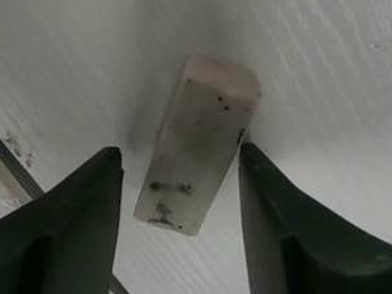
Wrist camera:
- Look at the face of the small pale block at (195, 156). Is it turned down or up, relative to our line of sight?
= down
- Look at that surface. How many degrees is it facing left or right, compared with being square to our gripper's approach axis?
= left by 8 degrees
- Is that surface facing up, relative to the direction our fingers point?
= yes
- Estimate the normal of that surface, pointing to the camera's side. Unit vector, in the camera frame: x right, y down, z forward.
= x=-0.14, y=0.61, z=-0.78
